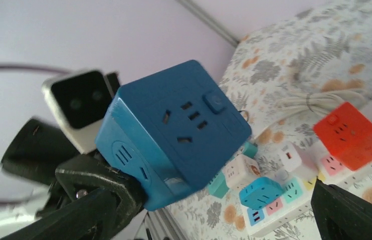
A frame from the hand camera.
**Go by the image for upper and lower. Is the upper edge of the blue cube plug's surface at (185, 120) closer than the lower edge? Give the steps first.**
Normal (right, down, forward): [0.35, -0.38, -0.86]
Result: No

